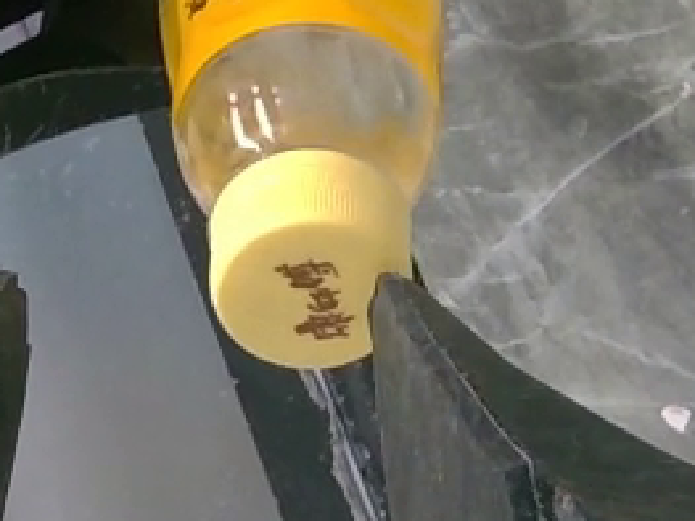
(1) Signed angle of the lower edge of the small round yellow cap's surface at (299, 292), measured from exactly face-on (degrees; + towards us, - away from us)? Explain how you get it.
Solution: Normal (right, down, forward): [-0.01, 0.54, -0.84]
Result: -35
